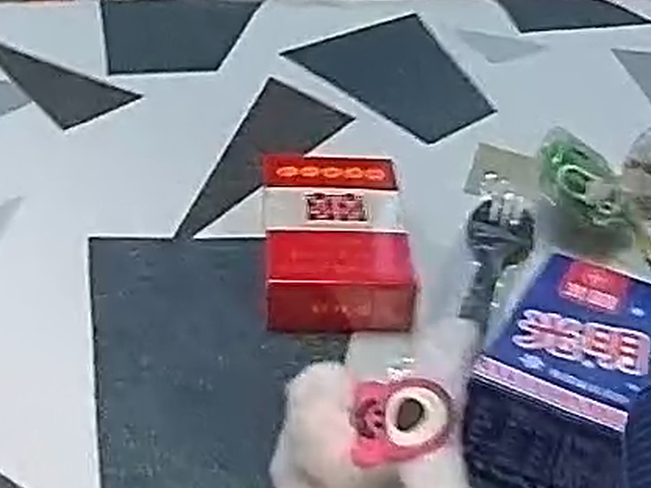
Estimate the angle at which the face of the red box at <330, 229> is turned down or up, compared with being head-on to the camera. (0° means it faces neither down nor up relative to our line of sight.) 53° up
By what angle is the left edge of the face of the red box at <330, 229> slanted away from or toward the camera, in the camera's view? 7° toward the camera
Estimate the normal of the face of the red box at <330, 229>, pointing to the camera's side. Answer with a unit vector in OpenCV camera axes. (0.07, -0.79, -0.61)
